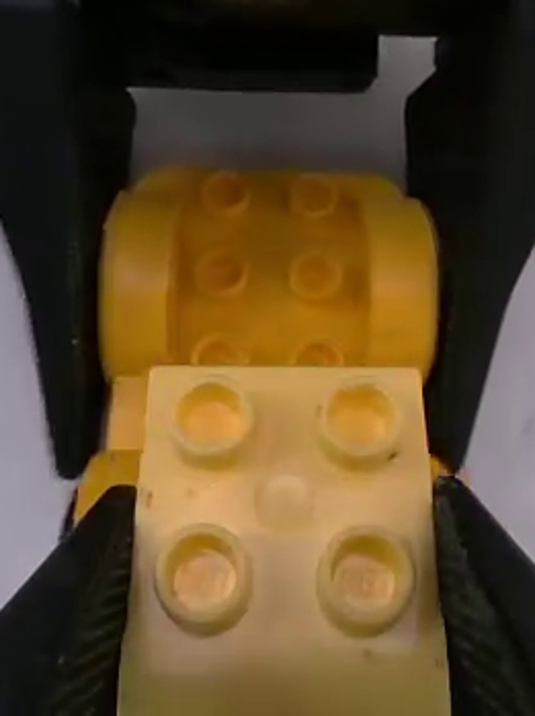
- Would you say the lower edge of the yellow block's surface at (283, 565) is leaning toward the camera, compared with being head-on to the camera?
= yes
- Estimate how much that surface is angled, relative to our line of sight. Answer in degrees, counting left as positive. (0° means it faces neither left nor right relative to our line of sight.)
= -2
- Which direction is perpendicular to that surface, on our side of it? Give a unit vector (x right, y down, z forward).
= [0.02, -0.41, -0.91]
